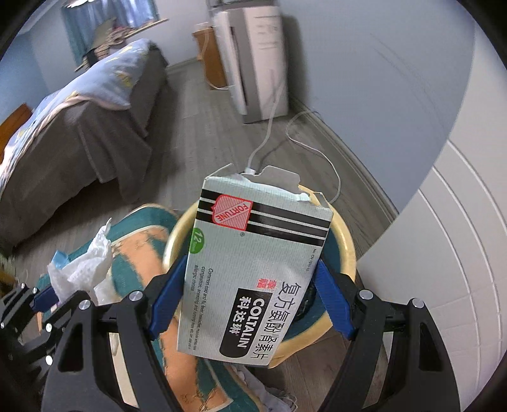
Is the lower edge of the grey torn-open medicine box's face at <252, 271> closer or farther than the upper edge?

Farther.

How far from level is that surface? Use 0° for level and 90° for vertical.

46 degrees.

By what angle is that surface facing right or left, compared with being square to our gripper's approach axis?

Right by 6 degrees.

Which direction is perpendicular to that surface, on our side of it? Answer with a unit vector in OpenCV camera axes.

x=0.12, y=0.15, z=-0.98

